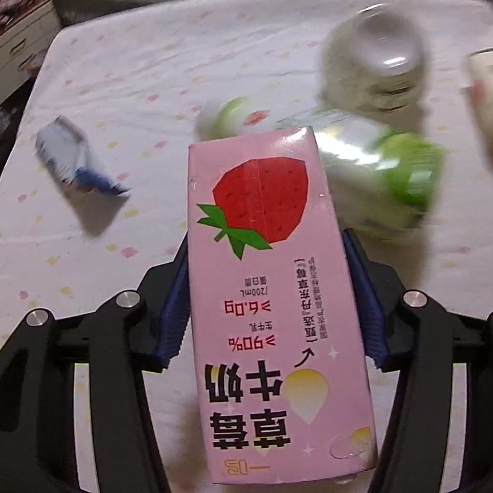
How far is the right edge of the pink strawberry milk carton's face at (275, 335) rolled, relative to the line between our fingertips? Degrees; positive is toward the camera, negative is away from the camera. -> 5
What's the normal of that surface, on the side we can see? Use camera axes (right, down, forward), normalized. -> x=-0.13, y=-0.40, z=-0.91
